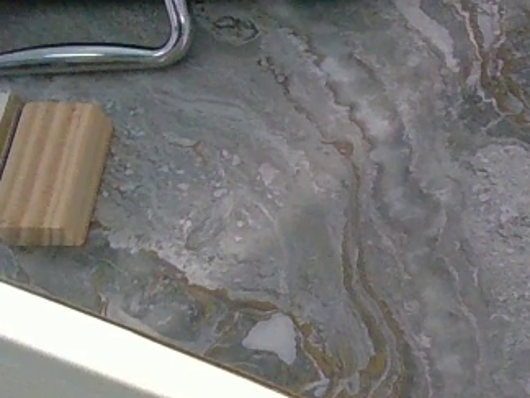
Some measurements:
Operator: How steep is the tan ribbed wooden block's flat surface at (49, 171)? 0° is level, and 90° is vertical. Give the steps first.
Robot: Normal (right, down, forward): x=-0.25, y=-0.55, z=-0.80
Up: x=-0.29, y=-0.55, z=-0.79
Result: 2 deg
